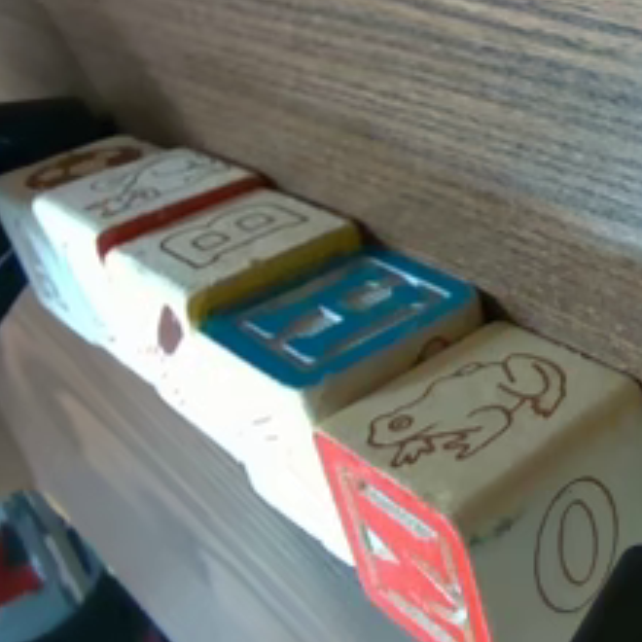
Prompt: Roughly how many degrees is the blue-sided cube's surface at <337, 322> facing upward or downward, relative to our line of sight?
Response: up by 60 degrees

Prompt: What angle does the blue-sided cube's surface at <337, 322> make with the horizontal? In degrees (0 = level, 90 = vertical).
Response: 89 degrees

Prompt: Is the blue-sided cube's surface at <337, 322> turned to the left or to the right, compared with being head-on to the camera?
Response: left

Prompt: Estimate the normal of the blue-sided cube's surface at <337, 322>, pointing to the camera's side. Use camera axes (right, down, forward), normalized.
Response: (-0.26, -0.84, -0.48)

